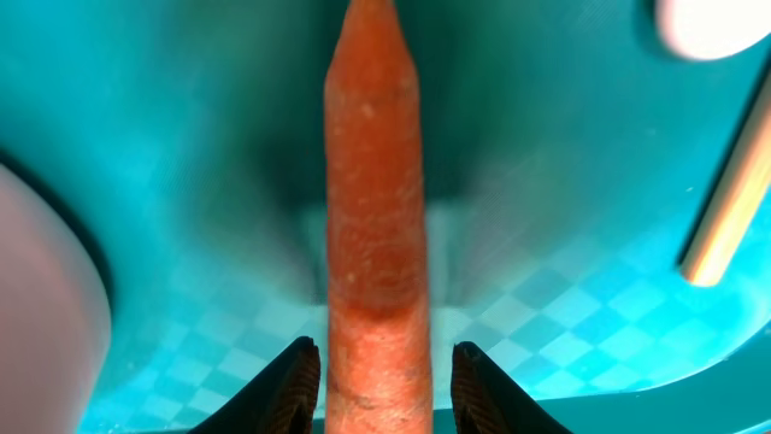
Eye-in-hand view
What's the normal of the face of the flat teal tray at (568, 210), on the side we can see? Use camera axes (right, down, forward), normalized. [-0.01, 0.54, -0.84]
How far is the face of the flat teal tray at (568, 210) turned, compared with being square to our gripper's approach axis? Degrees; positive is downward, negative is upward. 7
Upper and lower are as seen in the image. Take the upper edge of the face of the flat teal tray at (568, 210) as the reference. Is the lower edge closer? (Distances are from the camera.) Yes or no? No.
